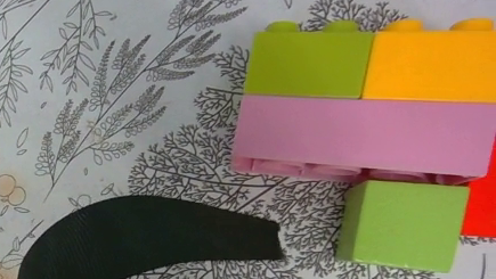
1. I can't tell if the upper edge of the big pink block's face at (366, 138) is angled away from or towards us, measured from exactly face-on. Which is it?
away
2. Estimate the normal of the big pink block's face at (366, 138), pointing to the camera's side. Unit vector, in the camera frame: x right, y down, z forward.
(0.04, -0.18, -0.98)
